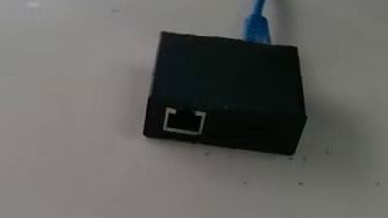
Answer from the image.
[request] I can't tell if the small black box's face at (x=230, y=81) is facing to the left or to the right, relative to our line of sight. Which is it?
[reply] Right
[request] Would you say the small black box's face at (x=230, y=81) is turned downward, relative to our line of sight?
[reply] No
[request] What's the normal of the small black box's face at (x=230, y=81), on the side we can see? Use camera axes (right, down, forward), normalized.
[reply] (0.14, -0.75, -0.65)
